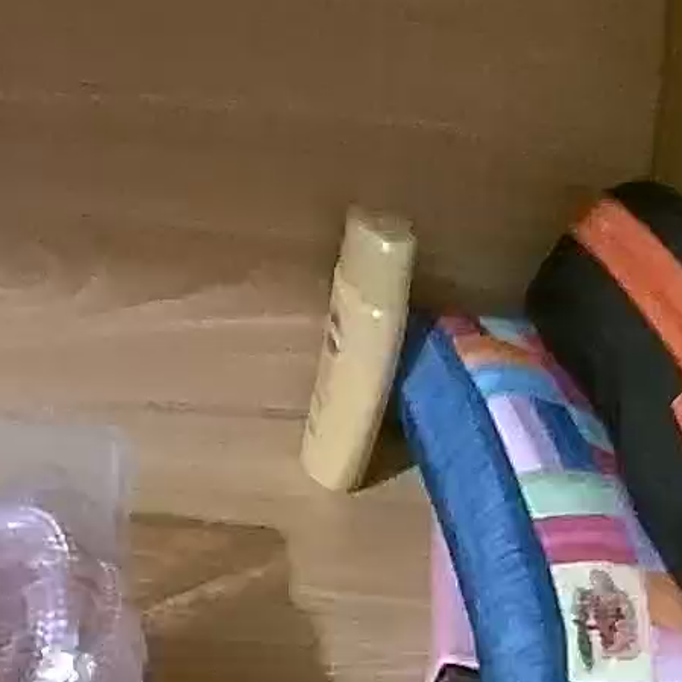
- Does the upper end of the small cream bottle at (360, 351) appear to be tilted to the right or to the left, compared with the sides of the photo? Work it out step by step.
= Ends: upper (383, 212); lower (327, 488)
Result: to the right
